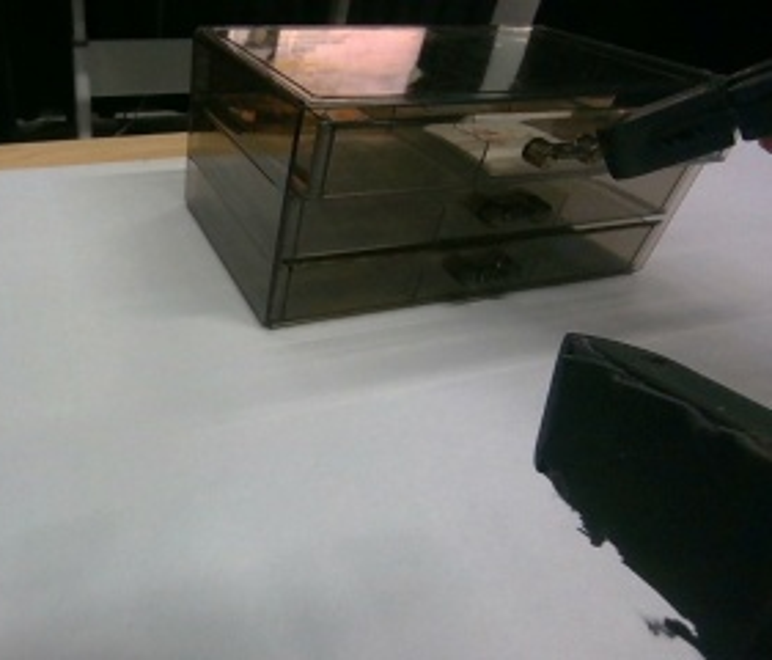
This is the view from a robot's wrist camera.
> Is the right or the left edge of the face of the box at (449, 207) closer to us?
Left.
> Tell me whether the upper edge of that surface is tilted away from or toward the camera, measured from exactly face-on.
Toward.
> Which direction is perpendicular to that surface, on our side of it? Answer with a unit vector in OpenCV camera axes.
x=0.52, y=0.58, z=-0.62
